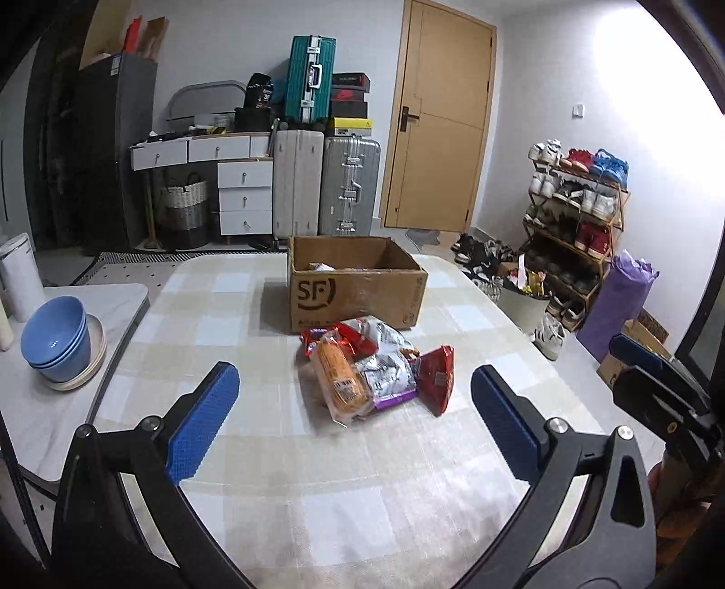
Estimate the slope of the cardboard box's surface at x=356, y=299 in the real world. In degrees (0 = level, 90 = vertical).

86 deg

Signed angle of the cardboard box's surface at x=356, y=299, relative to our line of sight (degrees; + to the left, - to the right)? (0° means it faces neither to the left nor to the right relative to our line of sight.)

-12

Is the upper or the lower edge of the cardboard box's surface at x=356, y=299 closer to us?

upper

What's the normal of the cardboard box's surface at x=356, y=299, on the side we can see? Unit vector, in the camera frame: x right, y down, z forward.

(0.21, 0.47, -0.86)

